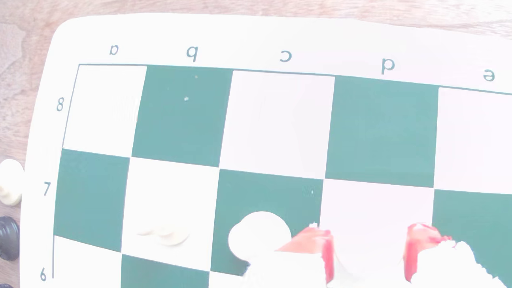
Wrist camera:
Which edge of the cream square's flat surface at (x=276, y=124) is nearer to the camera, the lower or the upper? Lower
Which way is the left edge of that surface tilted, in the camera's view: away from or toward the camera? Away
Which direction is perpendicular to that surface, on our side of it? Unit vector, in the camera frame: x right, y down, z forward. x=-0.20, y=-0.19, z=-0.96
